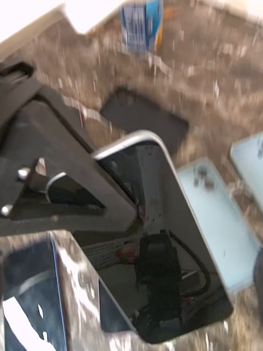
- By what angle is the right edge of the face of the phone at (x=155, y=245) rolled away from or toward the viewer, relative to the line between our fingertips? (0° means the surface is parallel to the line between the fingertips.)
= 3° away
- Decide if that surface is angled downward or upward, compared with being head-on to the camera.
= down
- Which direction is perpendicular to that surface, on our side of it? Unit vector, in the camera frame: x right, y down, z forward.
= [0.06, 0.55, -0.83]
